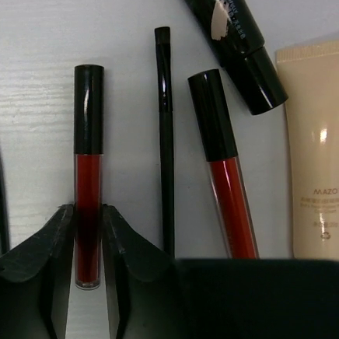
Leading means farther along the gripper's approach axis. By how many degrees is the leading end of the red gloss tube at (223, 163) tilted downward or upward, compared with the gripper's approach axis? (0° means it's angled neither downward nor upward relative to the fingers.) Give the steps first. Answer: Ends: upper (203, 72); lower (243, 258)
Axis, lower to upper (right, down, forward): [-0.22, -0.95, -0.22]
Fingers: [-0.16, -0.75, 0.64]
Result: up by 51°
